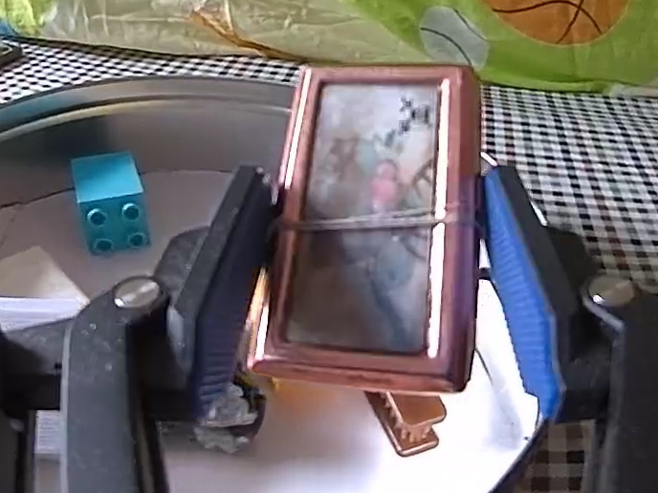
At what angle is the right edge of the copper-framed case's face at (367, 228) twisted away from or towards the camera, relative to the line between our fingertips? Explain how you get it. Normal (right, down, forward): (-0.16, -0.28, -0.95)
Line between the fingertips: (1.00, 0.02, -0.06)
Result: Towards the camera by 6°
